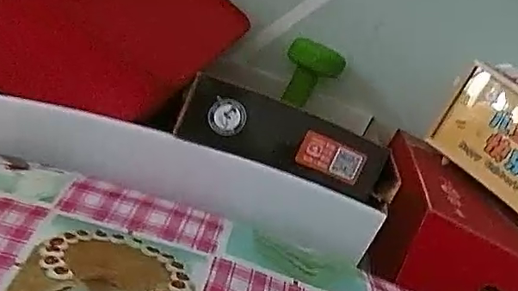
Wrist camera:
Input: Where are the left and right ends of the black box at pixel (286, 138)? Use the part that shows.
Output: (183, 104) and (388, 180)
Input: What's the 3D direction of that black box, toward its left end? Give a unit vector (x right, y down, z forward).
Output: [-0.93, -0.35, -0.14]
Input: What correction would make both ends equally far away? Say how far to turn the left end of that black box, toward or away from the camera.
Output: Turn it away from the camera by 11°
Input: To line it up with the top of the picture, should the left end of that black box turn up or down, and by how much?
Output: Turn it down by 20°
